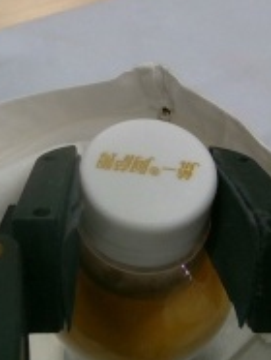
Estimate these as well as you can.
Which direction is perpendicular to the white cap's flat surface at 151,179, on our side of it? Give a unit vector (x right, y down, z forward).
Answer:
x=0.04, y=-0.60, z=-0.80
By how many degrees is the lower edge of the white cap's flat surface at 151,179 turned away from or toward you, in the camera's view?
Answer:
toward me by 37°
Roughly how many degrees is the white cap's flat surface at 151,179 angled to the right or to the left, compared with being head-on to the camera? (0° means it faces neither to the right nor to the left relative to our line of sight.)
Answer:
to the right by 5°
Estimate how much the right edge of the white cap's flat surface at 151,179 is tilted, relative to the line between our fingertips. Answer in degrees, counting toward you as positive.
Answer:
1
